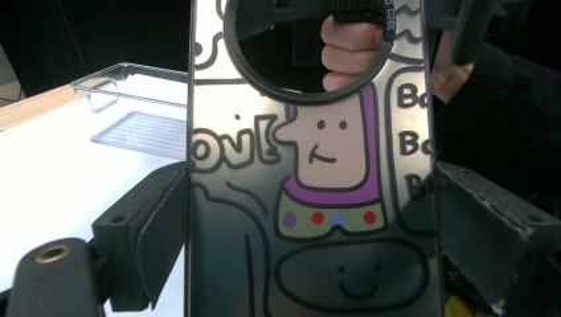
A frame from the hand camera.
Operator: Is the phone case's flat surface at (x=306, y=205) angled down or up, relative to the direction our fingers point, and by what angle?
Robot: Up by 21°
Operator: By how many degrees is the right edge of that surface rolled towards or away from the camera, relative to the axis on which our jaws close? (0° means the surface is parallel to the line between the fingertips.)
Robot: Away by 1°
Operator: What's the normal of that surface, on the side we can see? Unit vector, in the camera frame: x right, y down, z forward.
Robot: x=0.01, y=-0.07, z=-1.00
